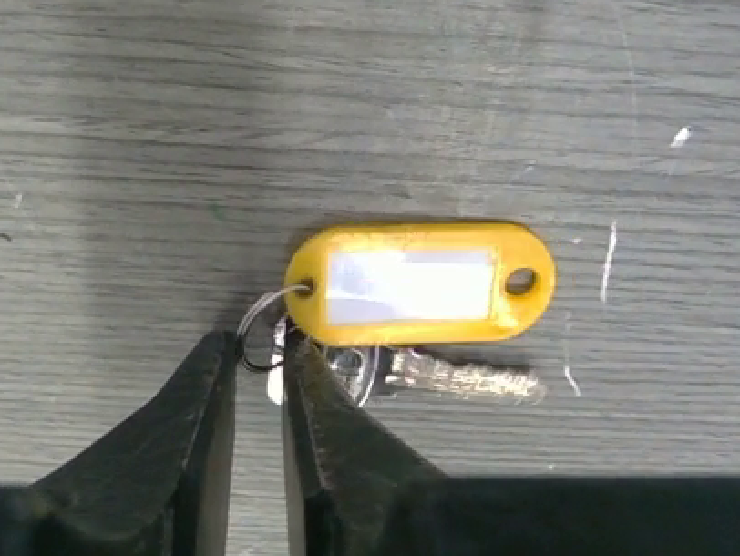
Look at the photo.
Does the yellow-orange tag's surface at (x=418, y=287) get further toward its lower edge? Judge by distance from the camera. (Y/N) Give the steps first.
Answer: Normal (right, down, forward): x=0.13, y=0.40, z=-0.91
Result: Y
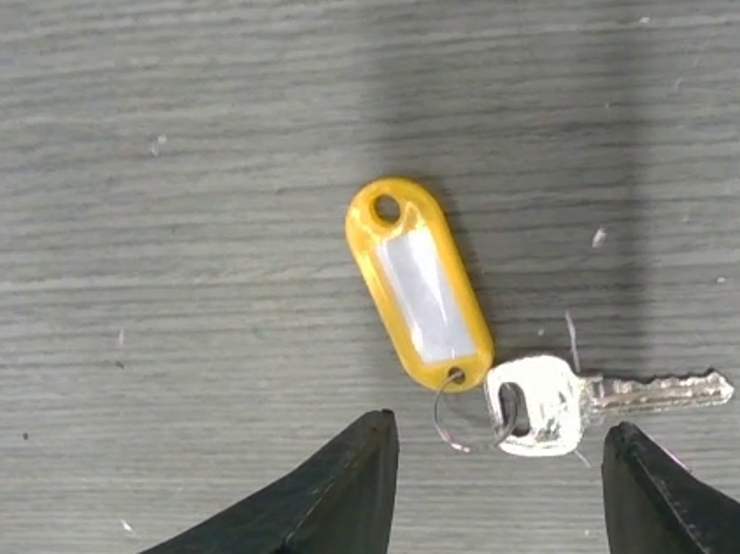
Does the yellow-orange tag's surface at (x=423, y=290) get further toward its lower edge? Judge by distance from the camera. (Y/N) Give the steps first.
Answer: Normal (right, down, forward): x=-0.34, y=0.32, z=-0.89
Result: Y
